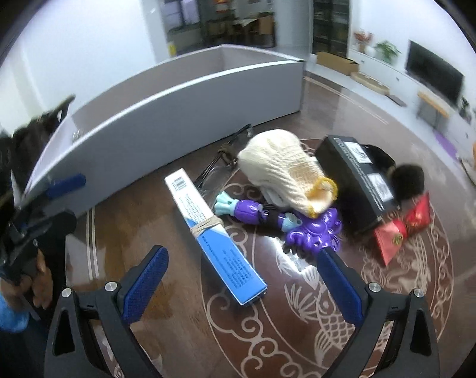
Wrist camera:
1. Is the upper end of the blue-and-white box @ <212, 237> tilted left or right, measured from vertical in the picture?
left
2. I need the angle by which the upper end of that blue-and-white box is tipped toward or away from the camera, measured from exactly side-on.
30° away from the camera
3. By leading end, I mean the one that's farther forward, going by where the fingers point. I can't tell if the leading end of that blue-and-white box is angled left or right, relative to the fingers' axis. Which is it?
left
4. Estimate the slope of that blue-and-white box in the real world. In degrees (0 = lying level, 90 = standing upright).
0°
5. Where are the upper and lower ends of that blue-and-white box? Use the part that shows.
<172, 172> and <257, 299>
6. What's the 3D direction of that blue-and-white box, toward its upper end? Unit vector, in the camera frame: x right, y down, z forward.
[-0.56, -0.63, 0.53]
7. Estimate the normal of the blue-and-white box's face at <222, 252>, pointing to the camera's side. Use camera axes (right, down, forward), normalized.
[-0.06, -0.61, -0.79]
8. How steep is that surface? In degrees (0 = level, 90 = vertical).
2°
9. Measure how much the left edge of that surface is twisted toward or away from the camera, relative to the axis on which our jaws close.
3° away from the camera
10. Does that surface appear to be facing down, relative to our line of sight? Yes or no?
no
